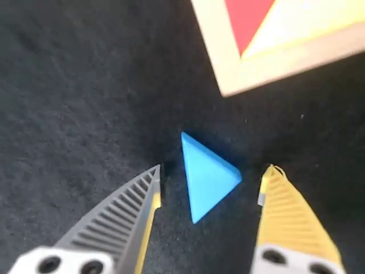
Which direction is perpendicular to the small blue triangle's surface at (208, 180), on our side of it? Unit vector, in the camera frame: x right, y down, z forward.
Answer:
(0.02, 0.42, -0.91)
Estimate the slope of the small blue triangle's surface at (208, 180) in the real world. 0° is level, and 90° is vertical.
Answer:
3°
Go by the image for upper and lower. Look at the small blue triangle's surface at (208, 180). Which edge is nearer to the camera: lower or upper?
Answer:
the upper edge
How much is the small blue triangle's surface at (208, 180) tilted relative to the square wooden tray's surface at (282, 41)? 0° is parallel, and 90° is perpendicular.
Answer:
5°
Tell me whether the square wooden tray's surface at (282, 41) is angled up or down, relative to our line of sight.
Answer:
down
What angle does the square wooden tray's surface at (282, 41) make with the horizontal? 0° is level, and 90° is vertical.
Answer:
2°
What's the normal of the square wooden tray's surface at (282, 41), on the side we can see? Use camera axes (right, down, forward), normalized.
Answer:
(0.04, 0.50, -0.86)
